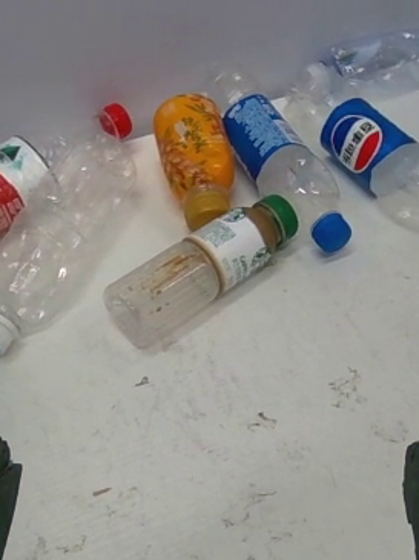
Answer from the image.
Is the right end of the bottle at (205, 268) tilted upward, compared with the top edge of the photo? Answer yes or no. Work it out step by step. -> Ends: right (293, 209); left (118, 327)
Result: Yes.
